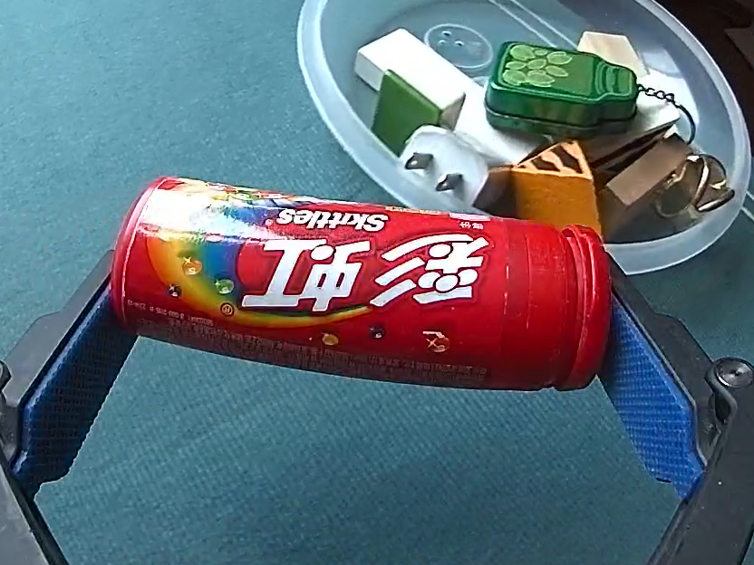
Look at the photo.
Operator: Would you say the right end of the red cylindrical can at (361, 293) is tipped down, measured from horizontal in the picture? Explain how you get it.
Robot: Ends: right (609, 316); left (116, 244)
Result: Yes
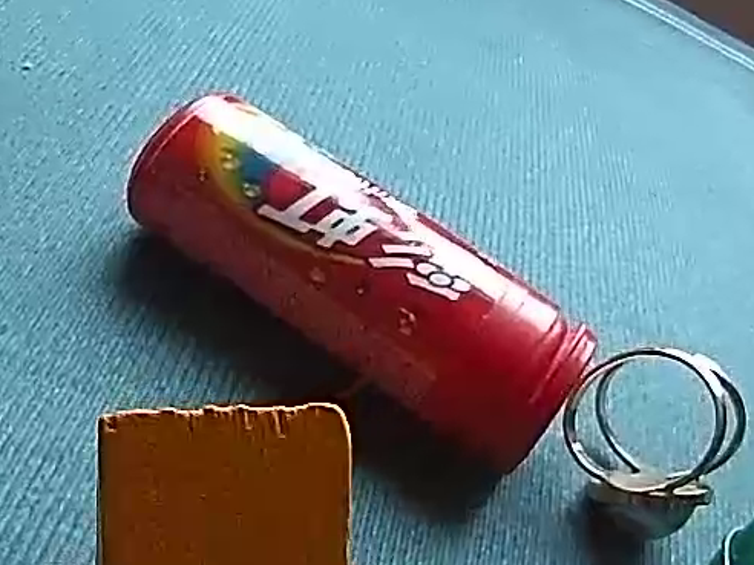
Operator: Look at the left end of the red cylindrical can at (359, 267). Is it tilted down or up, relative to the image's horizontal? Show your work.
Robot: Ends: left (151, 133); right (561, 406)
Result: Up
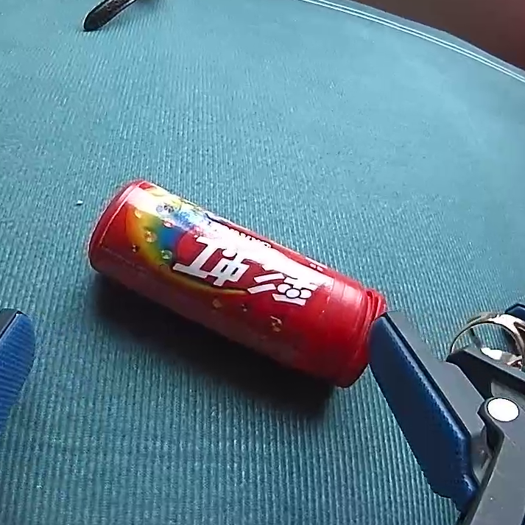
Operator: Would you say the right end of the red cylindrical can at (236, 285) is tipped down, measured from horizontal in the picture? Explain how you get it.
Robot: Ends: right (374, 349); left (101, 215)
Result: Yes
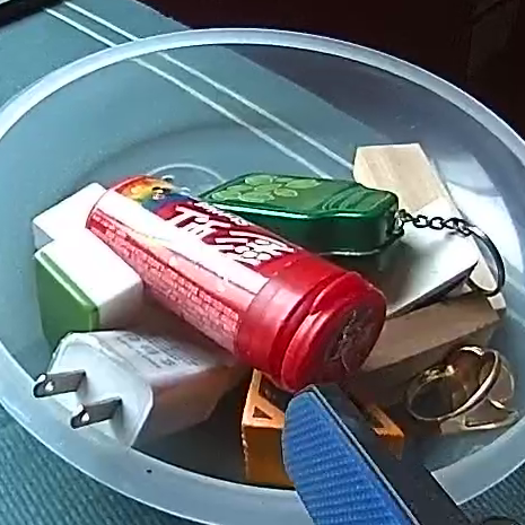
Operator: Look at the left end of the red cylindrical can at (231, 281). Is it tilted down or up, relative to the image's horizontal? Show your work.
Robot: Ends: left (99, 194); right (360, 368)
Result: Up
